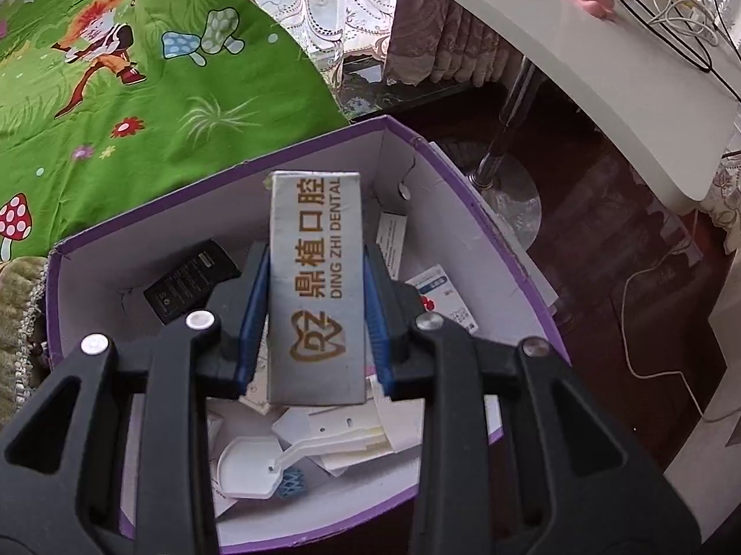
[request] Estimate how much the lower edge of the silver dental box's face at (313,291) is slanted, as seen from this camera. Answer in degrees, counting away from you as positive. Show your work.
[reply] Normal (right, down, forward): [0.16, -0.14, -0.98]
Result: -6
